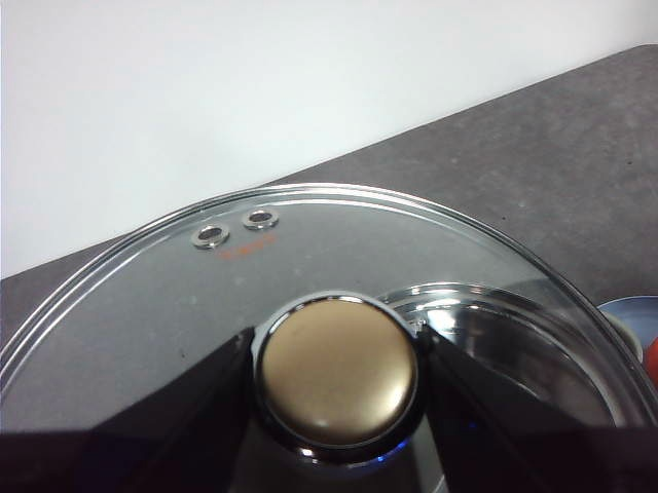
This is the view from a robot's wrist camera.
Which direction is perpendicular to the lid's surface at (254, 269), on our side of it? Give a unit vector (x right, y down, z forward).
(-0.03, -0.64, -0.77)
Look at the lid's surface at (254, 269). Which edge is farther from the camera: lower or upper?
Upper
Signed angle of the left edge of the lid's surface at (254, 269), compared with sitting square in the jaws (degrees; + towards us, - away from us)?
-1
